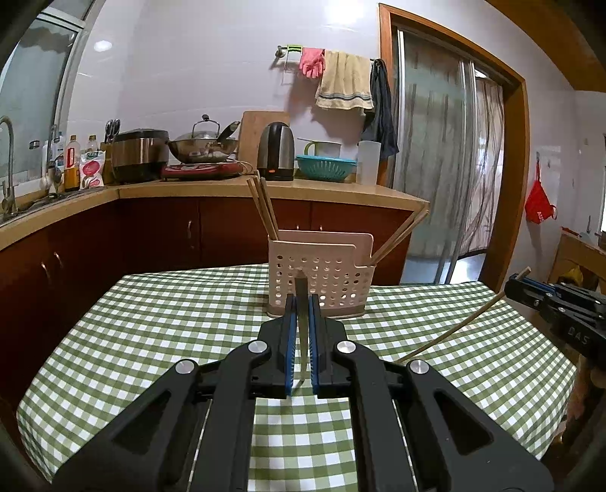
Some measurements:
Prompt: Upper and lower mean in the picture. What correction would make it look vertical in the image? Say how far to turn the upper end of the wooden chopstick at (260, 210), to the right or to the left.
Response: turn it right by 22°

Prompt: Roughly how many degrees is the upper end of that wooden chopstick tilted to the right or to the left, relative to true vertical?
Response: left by 23°

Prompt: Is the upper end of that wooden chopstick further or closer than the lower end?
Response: closer

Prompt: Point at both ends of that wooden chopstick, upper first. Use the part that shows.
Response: (248, 179) and (273, 241)

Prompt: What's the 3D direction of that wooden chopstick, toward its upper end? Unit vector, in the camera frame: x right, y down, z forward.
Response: [-0.31, -0.84, -0.45]

